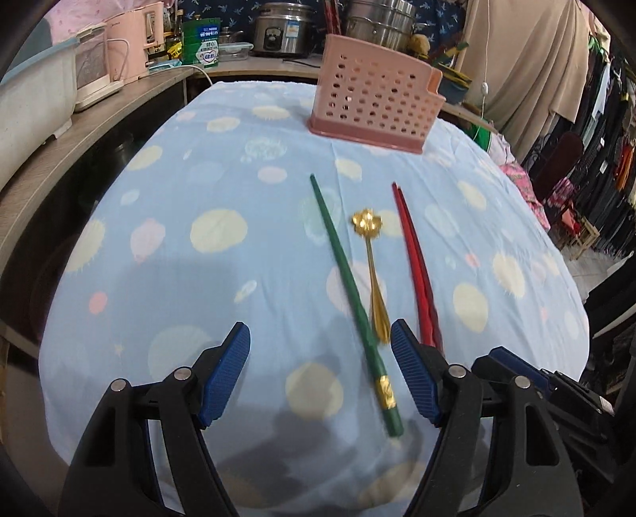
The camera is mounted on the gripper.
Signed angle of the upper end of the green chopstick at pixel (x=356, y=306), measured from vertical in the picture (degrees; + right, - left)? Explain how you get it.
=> Ends: upper (x=311, y=174); lower (x=397, y=436)
Result: -18
